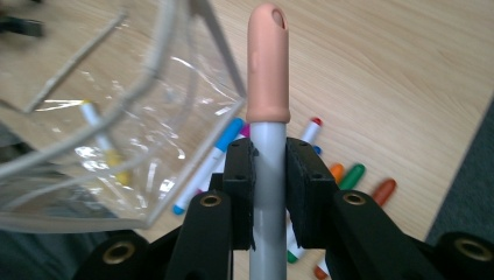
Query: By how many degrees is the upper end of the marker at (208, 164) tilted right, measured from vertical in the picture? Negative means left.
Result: 35
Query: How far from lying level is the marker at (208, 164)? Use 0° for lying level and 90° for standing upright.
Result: 1 degree.
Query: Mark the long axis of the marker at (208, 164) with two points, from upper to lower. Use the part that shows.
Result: (240, 118) and (174, 213)
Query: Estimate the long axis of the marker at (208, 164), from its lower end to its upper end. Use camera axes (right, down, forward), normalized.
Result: [0.55, -0.81, 0.20]
